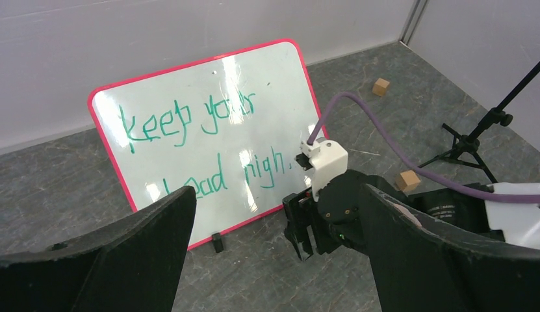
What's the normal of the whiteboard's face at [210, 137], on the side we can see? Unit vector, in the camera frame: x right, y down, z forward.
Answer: [0.28, 0.04, -0.96]
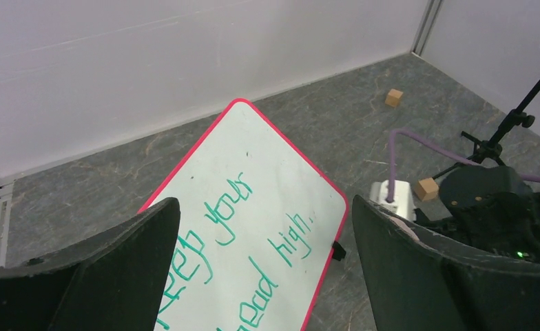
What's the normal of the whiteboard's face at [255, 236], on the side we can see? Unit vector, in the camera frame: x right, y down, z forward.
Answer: [0.56, -0.28, -0.78]
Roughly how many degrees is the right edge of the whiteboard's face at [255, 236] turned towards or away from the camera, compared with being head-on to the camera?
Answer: 32 deg away
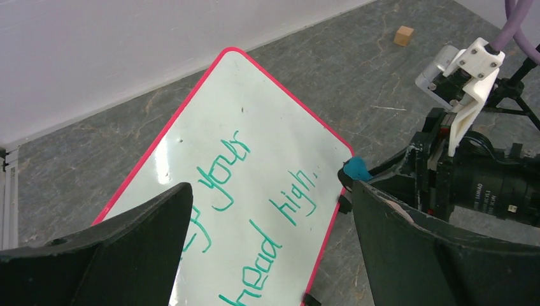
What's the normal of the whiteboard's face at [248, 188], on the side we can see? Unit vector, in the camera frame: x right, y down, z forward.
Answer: [0.51, -0.18, -0.84]
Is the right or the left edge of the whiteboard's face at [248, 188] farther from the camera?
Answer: right
